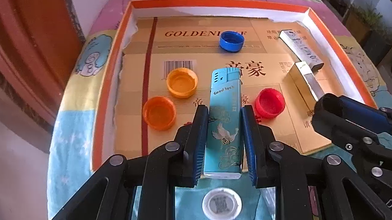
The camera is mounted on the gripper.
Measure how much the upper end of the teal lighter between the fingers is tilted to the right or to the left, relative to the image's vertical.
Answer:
3 degrees right.
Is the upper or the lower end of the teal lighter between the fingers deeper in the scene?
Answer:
Upper.
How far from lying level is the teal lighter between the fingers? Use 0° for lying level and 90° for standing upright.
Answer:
5 degrees.
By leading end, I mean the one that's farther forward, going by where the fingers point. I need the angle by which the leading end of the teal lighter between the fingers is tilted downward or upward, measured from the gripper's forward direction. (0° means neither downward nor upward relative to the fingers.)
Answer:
37 degrees up.
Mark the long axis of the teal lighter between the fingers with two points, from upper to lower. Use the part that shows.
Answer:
column 227, row 67 and column 222, row 178
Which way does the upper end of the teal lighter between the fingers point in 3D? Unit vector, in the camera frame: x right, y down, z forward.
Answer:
x=0.12, y=-0.92, z=0.38
